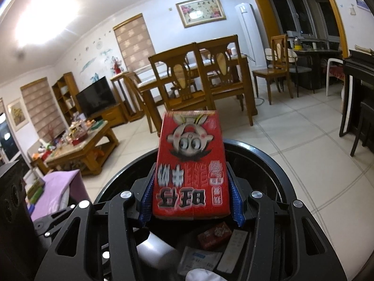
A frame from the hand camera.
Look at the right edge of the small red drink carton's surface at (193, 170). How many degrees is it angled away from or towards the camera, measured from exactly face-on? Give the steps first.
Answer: Normal (right, down, forward): (-0.06, -0.52, -0.85)
Result: Towards by 1 degree
